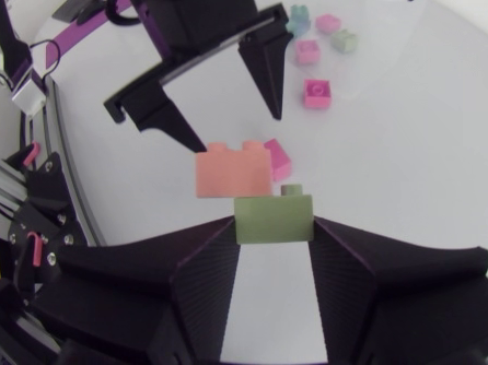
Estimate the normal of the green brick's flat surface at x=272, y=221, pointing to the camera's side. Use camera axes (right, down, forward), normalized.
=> [-0.18, -0.01, -0.98]
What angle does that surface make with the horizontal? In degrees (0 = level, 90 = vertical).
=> 22°.
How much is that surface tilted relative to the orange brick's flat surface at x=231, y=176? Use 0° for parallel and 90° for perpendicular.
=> 6°.
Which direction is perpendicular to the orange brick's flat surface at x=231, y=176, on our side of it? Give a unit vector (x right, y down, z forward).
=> [-0.08, -0.04, -1.00]
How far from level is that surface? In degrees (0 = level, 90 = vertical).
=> 21°.
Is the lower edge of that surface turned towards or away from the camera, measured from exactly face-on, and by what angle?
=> Towards the camera by 4°.
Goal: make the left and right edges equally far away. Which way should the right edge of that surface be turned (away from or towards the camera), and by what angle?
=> Turn it away from the camera by 7°.
